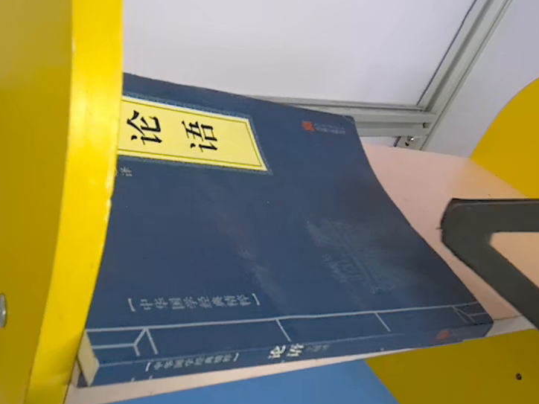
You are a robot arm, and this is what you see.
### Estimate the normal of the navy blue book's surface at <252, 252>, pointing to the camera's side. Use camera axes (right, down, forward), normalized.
(0.46, -0.72, -0.52)

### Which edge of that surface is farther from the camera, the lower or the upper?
Upper

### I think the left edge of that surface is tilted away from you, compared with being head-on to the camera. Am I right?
No

